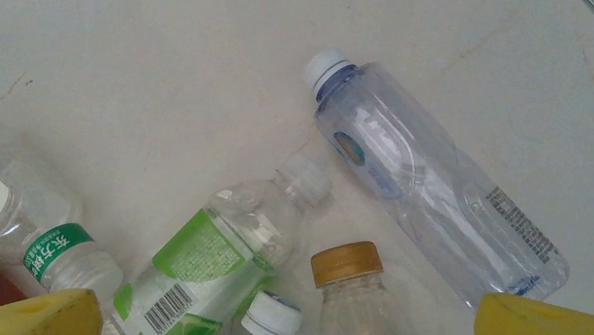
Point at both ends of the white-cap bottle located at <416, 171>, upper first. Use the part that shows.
<314, 57> and <536, 305>
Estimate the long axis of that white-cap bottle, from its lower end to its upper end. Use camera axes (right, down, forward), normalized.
(-0.58, -0.75, 0.30)
